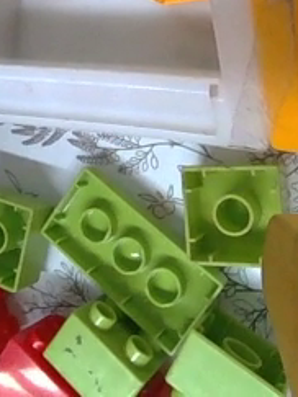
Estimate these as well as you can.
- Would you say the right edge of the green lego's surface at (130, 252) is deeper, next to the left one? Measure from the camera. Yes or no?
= no
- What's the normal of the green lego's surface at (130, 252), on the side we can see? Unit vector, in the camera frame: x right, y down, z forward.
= (-0.32, 0.01, -0.95)
